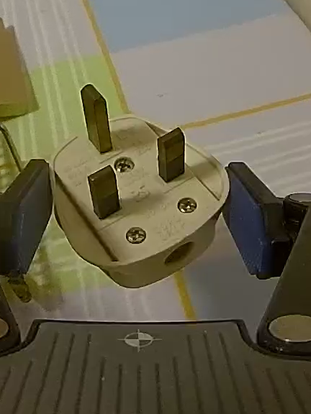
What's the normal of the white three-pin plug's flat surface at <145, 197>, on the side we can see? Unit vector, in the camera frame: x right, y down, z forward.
x=-0.04, y=-0.44, z=-0.90

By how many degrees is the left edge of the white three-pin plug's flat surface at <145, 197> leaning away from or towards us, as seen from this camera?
Away by 3°

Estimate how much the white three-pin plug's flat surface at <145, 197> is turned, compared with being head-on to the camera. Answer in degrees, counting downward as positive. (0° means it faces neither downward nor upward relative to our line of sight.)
-27

